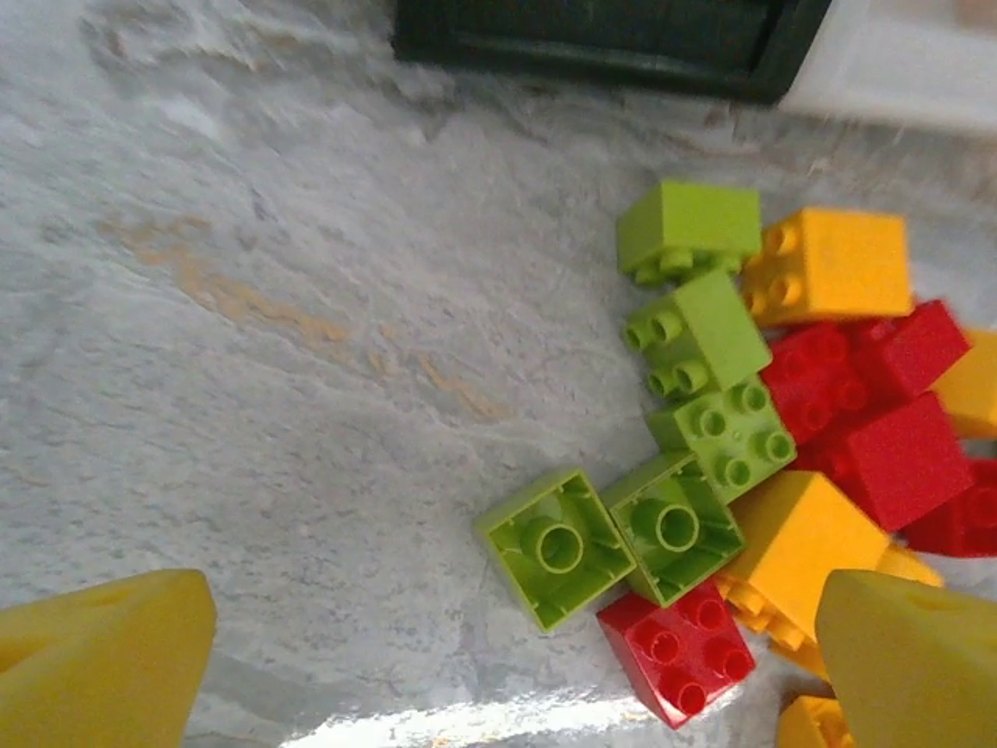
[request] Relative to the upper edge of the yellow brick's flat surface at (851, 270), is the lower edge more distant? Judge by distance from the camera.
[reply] No
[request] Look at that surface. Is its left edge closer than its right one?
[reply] Yes
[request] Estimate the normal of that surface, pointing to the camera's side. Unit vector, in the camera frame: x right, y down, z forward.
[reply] [0.22, -0.11, -0.97]
